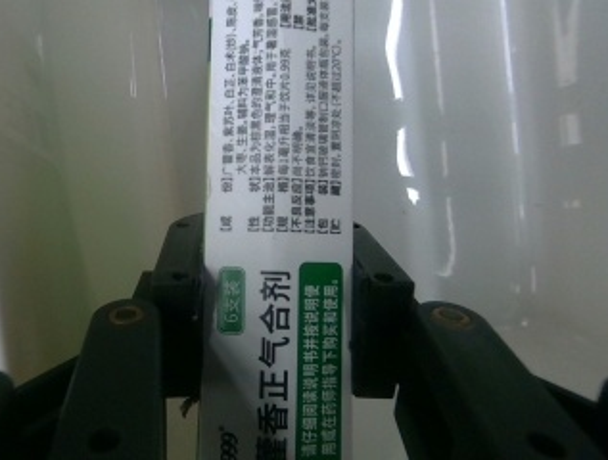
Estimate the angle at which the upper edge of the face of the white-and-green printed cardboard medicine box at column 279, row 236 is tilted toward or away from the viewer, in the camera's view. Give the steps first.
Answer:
Normal (right, down, forward): x=0.17, y=-0.08, z=-0.98
Result: Away by 4°
